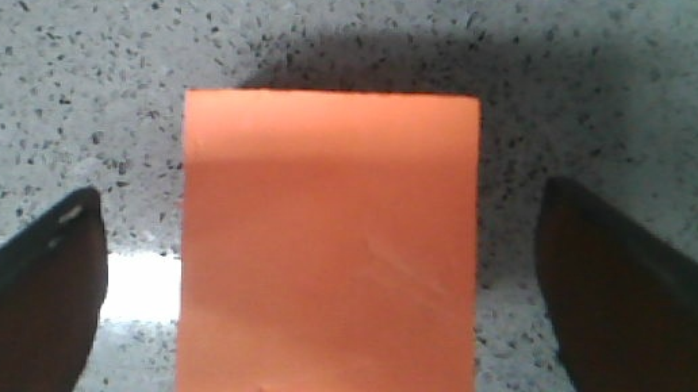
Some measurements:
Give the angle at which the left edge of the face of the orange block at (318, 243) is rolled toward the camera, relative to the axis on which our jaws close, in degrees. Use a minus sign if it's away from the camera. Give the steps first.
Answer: Normal (right, down, forward): (0.05, 0.11, -0.99)
Line between the fingertips: (1.00, -0.02, 0.02)
Result: 1
